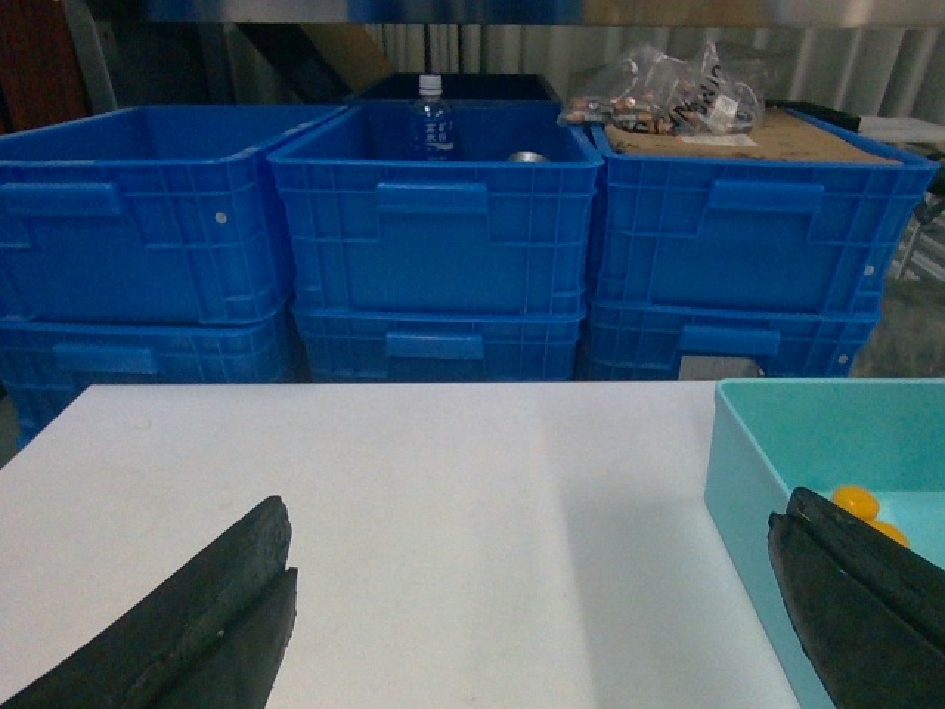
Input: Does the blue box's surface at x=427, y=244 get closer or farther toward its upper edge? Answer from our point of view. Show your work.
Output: Normal (right, down, forward): x=-0.04, y=0.53, z=-0.85
Result: closer
